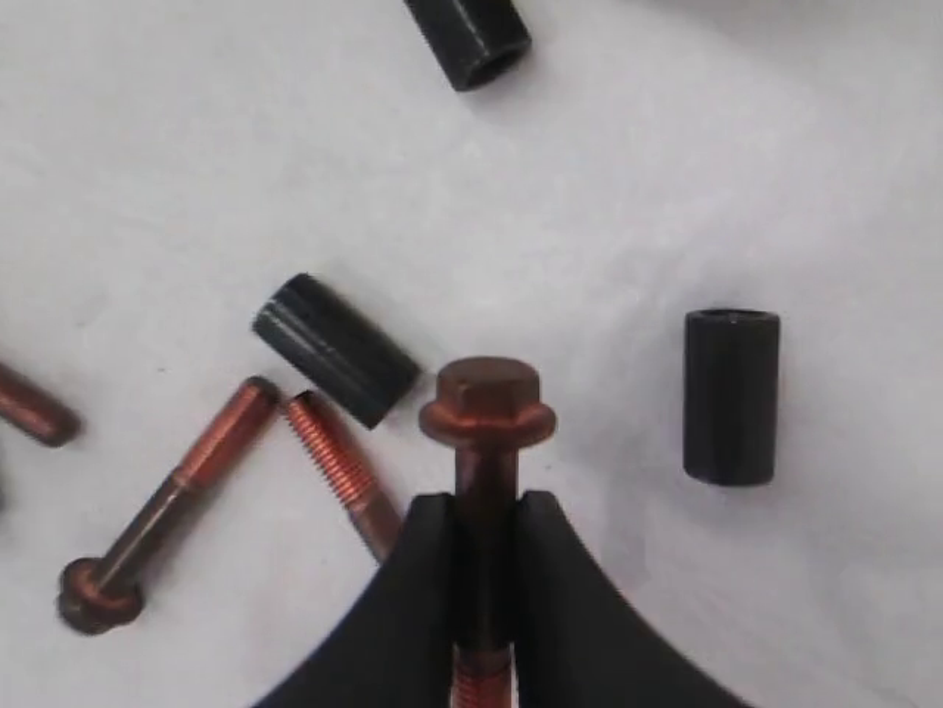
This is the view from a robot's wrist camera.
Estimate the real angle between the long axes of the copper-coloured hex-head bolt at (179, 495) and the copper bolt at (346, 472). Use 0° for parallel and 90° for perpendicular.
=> 73 degrees
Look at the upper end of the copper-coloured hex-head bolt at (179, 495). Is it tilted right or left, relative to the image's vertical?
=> Right
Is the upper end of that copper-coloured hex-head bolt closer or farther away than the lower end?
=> Closer
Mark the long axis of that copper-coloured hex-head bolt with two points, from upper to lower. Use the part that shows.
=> (272, 383) and (72, 626)
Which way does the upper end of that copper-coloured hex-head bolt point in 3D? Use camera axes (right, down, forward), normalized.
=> x=0.65, y=-0.74, z=-0.18
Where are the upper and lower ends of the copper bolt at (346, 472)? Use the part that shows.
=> (298, 395) and (395, 551)
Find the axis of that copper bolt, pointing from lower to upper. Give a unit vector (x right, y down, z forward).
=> x=-0.53, y=-0.85, z=-0.03
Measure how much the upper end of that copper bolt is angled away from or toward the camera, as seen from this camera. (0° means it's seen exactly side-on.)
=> 5 degrees toward
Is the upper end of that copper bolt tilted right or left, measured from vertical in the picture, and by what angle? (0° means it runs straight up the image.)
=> 32 degrees left
